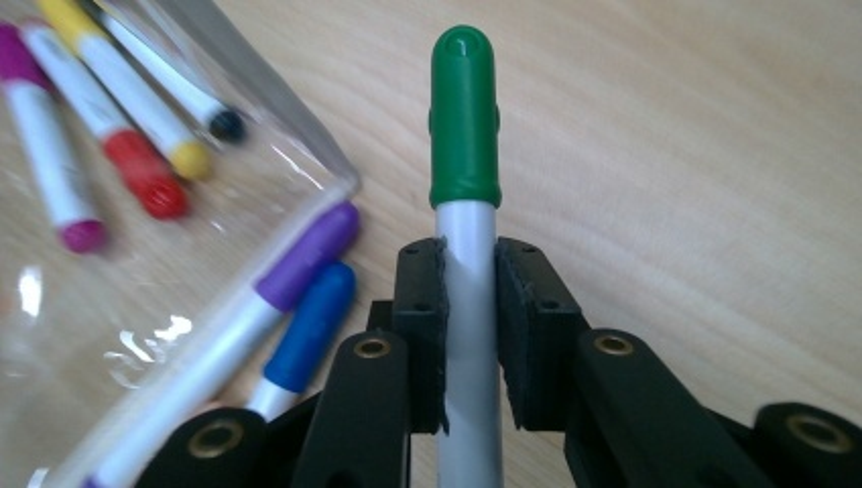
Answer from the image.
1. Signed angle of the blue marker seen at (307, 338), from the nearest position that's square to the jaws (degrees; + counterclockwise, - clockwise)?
-30
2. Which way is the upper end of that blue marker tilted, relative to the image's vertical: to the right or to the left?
right
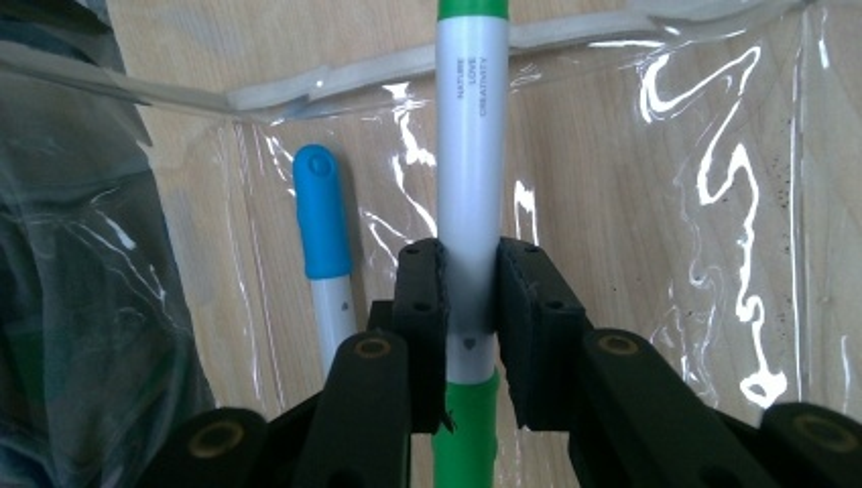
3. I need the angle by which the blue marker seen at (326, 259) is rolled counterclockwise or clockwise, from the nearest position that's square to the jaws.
4° CCW
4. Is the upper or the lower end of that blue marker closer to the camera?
upper
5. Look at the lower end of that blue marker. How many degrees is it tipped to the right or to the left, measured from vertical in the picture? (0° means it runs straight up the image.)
6° right
